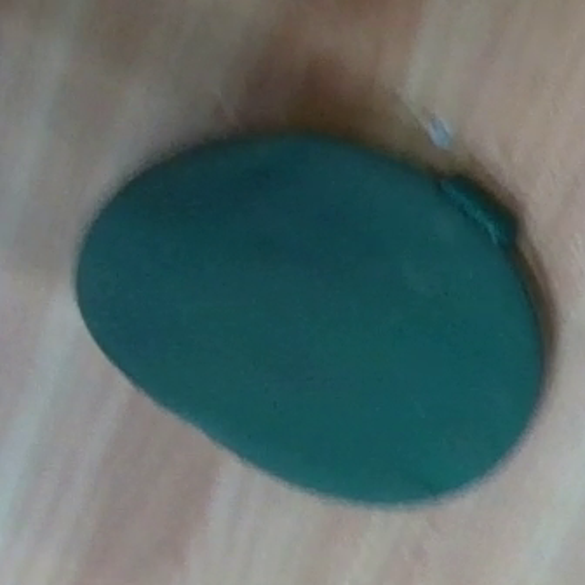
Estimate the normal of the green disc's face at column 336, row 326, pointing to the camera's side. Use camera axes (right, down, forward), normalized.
[-0.56, 0.37, -0.74]
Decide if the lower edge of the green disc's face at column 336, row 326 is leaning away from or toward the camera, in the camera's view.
away
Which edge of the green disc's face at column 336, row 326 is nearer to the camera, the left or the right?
right
